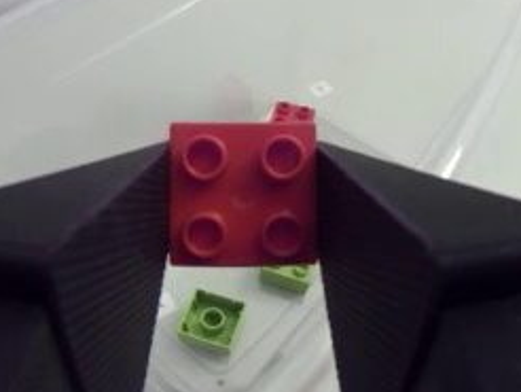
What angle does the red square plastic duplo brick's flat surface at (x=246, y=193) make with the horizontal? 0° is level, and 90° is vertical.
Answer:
40 degrees
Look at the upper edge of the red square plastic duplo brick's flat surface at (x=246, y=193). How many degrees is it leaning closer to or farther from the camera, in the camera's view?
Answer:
closer by 7 degrees
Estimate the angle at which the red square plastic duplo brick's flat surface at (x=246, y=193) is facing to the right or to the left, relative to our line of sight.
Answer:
right by 2 degrees
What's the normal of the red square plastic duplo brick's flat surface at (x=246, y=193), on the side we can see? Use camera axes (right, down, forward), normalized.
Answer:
x=0.06, y=0.12, z=-0.99
